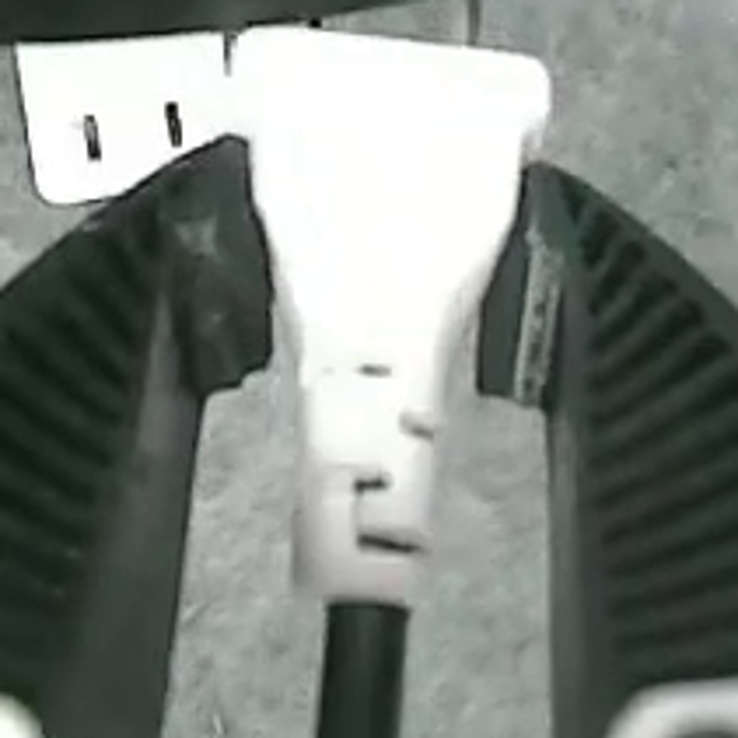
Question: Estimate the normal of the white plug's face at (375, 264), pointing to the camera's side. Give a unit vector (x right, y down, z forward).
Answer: [-0.02, -0.11, -0.99]

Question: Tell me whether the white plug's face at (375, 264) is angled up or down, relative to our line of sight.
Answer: Up.

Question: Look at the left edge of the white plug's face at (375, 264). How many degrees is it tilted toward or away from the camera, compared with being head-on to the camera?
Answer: 1° away from the camera.

